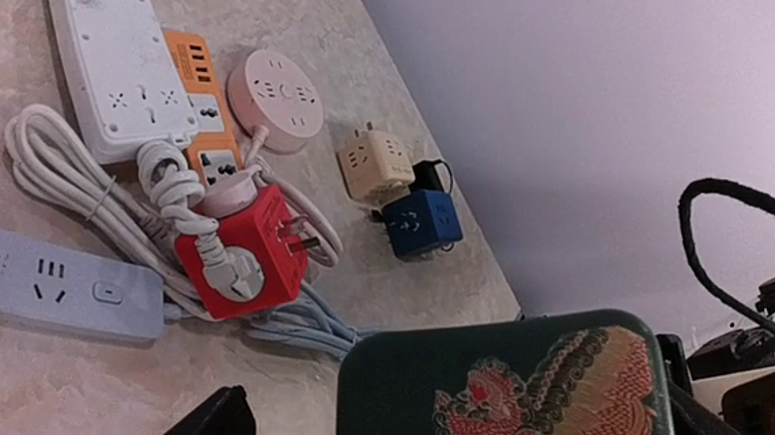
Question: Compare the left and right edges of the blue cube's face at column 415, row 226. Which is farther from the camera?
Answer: Left

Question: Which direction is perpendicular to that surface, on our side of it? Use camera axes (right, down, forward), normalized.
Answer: [-0.53, 0.11, -0.84]

